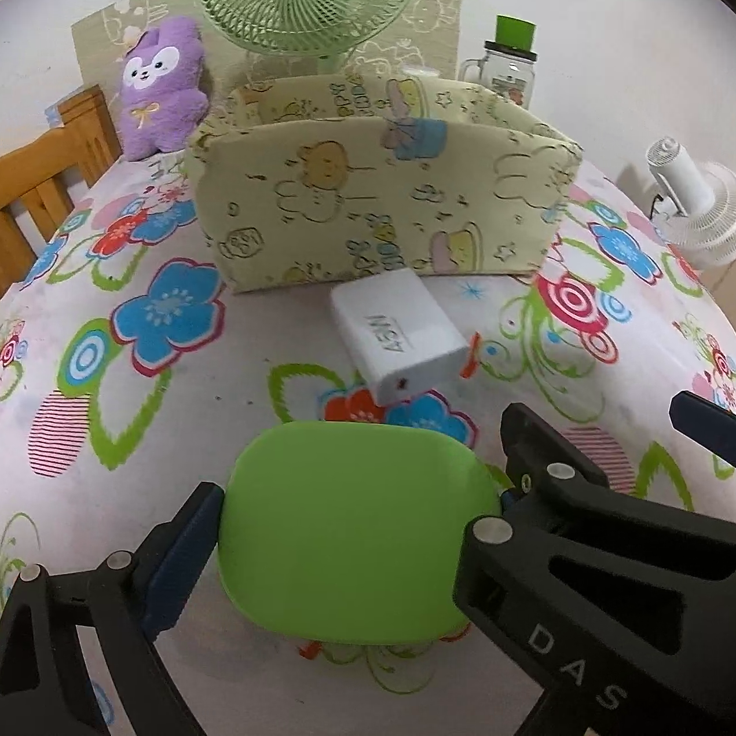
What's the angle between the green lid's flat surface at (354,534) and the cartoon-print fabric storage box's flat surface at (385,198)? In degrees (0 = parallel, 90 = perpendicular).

88 deg

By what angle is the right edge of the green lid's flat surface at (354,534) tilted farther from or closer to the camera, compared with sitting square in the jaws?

0 deg

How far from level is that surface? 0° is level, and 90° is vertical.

3 deg

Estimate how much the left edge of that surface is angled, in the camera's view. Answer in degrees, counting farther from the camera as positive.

0

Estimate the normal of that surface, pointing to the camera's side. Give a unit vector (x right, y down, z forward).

[0.04, -0.50, -0.86]

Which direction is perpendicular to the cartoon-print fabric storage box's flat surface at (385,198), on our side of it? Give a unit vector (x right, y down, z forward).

[0.13, 0.84, -0.52]

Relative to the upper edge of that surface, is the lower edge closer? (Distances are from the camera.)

No

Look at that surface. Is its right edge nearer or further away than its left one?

Further away

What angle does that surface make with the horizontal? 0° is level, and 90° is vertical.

88 deg

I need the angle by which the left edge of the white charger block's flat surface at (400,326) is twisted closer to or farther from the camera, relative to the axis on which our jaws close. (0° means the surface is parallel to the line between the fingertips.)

0 deg

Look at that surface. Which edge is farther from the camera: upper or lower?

Upper

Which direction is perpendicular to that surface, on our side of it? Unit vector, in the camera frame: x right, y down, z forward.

[0.03, -0.56, -0.83]

